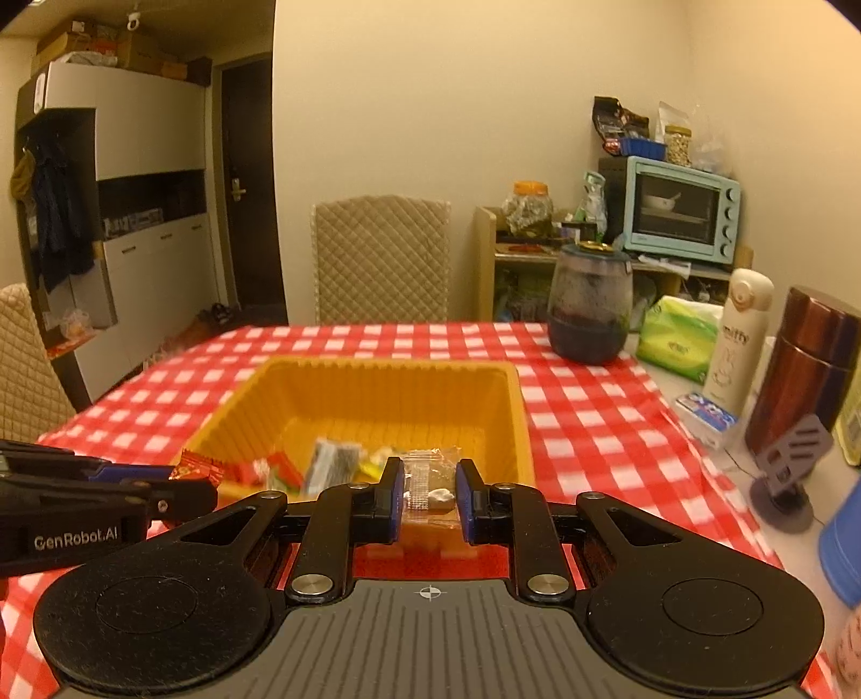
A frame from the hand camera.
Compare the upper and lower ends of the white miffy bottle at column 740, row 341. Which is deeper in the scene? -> lower
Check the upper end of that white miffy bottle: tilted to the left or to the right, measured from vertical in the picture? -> right
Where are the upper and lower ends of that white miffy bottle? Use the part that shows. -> column 754, row 271 and column 719, row 410
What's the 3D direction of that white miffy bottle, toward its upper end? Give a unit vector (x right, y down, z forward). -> x=-0.03, y=-0.91, z=-0.41
